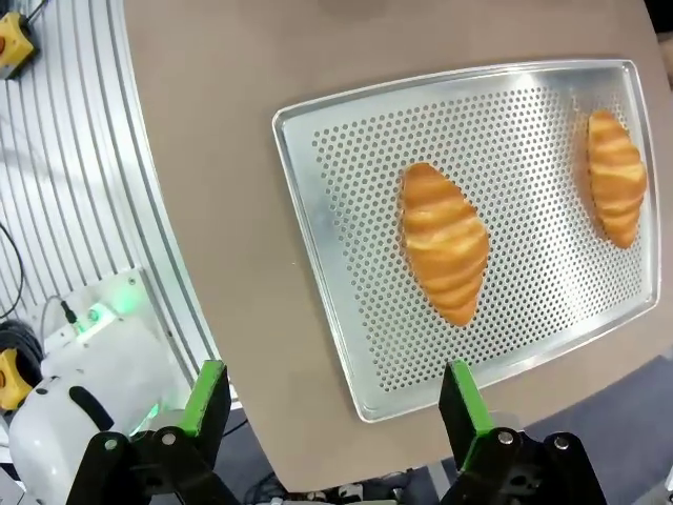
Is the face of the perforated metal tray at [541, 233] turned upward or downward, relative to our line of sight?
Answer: down
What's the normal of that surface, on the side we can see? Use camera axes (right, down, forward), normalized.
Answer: x=0.06, y=0.21, z=-0.98
